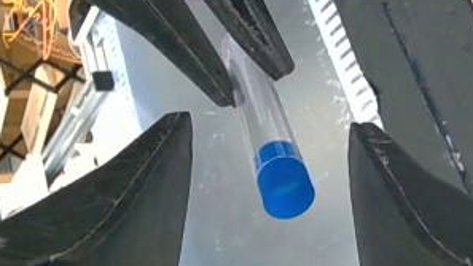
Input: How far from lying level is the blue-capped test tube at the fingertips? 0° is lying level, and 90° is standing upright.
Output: 22 deg
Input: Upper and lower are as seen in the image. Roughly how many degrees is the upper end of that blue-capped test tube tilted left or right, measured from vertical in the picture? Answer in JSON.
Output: {"direction": "left", "degrees": 18}
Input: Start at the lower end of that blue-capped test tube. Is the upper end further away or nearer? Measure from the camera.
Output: Further away
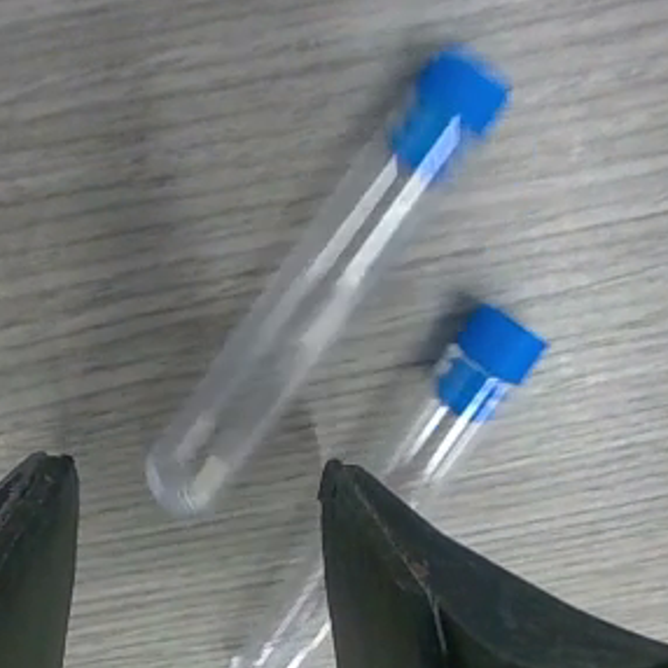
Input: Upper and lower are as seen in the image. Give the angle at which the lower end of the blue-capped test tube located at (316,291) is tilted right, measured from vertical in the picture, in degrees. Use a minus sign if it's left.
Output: -36
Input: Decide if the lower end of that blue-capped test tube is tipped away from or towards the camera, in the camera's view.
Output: Away
